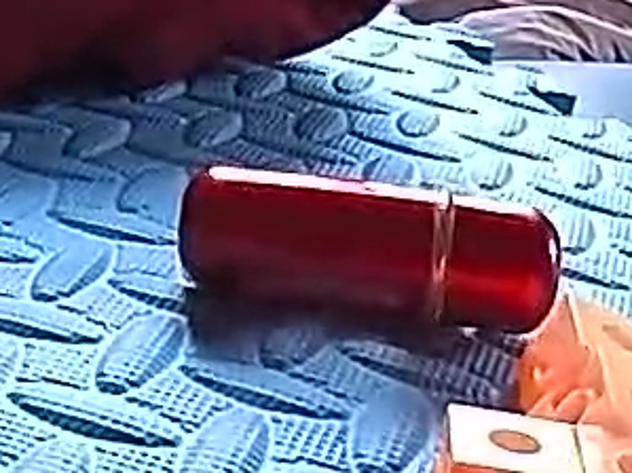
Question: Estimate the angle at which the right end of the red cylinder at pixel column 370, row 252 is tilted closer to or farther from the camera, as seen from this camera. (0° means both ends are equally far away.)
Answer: 3° closer.

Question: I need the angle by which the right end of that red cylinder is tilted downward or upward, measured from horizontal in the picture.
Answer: 11° down.

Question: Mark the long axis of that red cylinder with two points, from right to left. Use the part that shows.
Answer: column 558, row 291 and column 180, row 221

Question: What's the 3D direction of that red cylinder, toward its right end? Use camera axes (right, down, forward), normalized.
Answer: (0.98, 0.16, -0.09)

